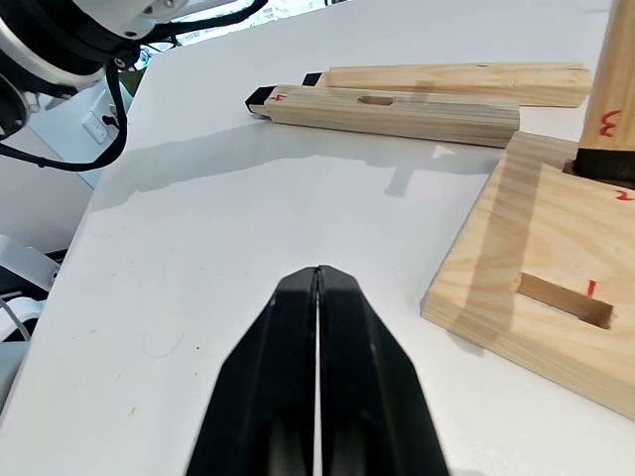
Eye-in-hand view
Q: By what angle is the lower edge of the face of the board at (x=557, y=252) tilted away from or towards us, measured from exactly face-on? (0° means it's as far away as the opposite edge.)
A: 35 degrees towards.
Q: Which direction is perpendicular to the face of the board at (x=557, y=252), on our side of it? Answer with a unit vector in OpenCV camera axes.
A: x=-0.24, y=-0.59, z=-0.77
